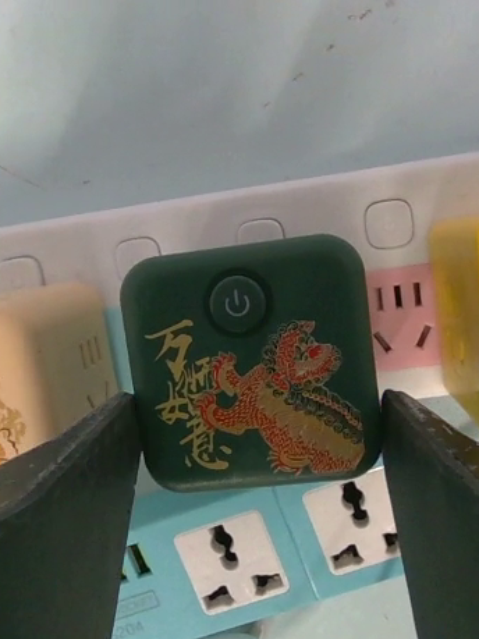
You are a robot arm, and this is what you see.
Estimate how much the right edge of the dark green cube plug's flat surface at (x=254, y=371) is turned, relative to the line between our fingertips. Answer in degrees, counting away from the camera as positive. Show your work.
Normal (right, down, forward): x=-0.09, y=0.04, z=-1.00
Line between the fingertips: x=1.00, y=0.00, z=-0.04
Result: -3
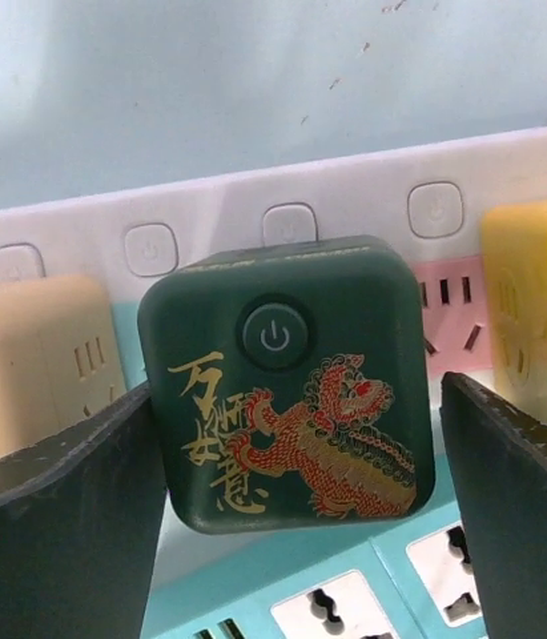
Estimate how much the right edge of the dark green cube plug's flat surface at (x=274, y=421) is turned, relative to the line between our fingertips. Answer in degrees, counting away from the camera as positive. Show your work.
Normal (right, down, forward): x=-0.11, y=0.19, z=-0.98
Line between the fingertips: x=1.00, y=0.00, z=-0.07
Result: -3
